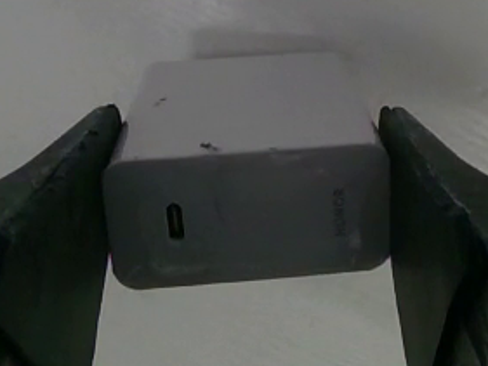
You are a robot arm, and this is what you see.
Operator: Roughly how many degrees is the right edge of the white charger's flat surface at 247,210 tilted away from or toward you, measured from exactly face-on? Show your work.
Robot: Normal (right, down, forward): x=0.00, y=0.47, z=-0.88
Result: 0 degrees
